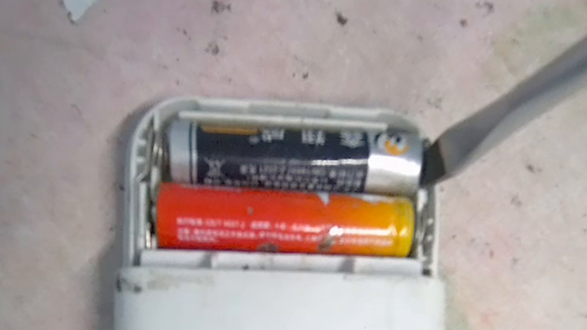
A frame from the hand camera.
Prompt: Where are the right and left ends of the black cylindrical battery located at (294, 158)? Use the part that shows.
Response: (421, 168) and (167, 148)

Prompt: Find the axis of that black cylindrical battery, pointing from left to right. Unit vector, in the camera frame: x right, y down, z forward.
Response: (0.99, 0.07, 0.14)

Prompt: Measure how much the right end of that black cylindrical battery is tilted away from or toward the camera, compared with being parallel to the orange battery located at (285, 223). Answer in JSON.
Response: {"direction": "toward", "degrees": 2}

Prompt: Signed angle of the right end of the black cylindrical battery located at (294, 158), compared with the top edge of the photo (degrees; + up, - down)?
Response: -4

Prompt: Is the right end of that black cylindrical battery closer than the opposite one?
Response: No

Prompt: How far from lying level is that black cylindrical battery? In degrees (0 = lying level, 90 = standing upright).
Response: 2 degrees

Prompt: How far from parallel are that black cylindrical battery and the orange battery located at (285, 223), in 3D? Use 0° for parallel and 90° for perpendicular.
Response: 2 degrees

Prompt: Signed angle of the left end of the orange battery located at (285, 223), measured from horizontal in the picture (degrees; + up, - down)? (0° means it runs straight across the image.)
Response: 2

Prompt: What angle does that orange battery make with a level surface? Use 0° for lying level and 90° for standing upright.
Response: 3 degrees

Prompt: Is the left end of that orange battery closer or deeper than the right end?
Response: Closer

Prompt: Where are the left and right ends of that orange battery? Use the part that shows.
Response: (156, 218) and (414, 228)

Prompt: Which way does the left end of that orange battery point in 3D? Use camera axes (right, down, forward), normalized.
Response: (-0.98, -0.05, -0.18)

